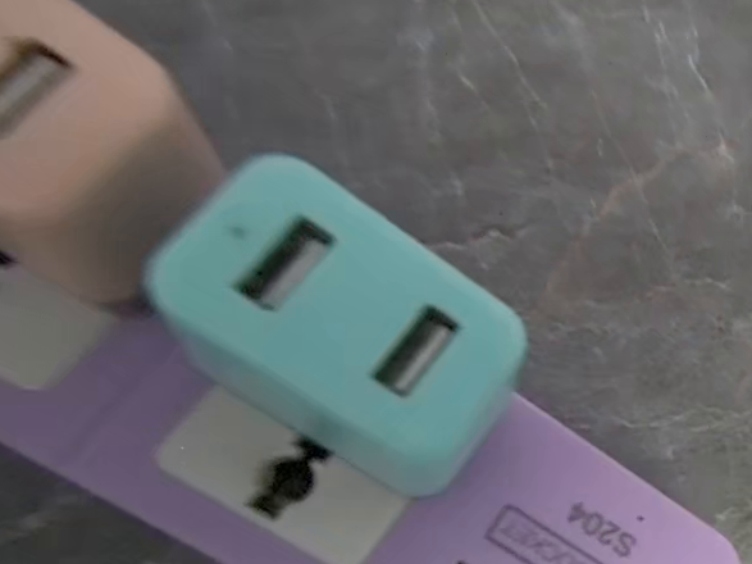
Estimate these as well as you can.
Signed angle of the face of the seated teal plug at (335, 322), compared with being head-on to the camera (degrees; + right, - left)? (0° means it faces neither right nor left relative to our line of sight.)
-3
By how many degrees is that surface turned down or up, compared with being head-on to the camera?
up by 15°
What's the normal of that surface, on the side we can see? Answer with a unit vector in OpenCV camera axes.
x=-0.01, y=-0.30, z=-0.95
